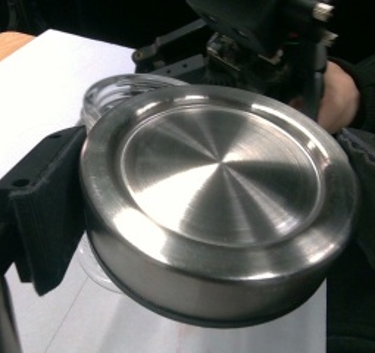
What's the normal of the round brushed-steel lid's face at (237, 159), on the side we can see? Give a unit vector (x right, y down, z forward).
x=0.08, y=-0.63, z=-0.77
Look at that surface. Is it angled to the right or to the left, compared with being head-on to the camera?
right
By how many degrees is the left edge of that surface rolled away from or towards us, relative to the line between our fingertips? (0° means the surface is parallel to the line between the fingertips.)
towards by 5 degrees
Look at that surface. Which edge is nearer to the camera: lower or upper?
lower
